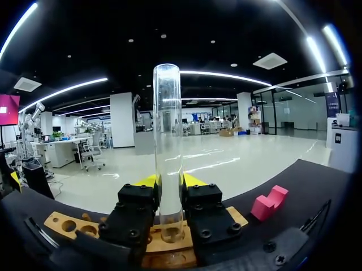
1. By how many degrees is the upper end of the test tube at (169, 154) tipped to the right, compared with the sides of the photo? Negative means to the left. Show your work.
Ends: upper (166, 64); lower (173, 242)
Result: -2
